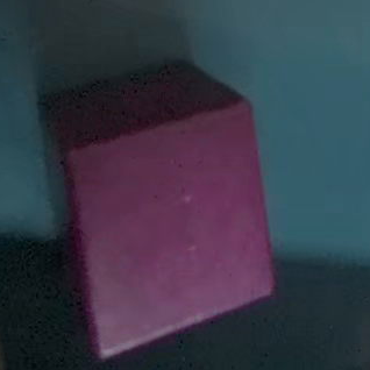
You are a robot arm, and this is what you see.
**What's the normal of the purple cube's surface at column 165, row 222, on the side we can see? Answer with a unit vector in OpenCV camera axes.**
x=0.29, y=0.29, z=-0.91

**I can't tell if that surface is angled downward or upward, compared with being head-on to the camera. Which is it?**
down

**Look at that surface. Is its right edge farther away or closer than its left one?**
farther away

